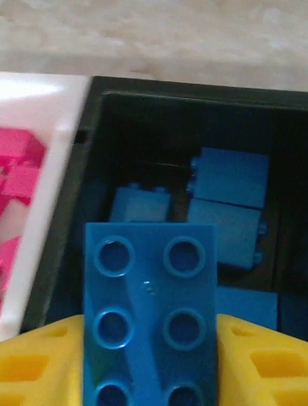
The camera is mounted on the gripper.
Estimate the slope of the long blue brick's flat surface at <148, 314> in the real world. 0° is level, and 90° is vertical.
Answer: 16 degrees
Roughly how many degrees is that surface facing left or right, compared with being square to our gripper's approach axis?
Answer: left by 3 degrees
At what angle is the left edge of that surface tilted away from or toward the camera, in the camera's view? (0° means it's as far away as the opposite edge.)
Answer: away from the camera by 2 degrees
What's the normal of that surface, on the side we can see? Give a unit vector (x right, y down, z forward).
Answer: [-0.02, -0.07, -1.00]
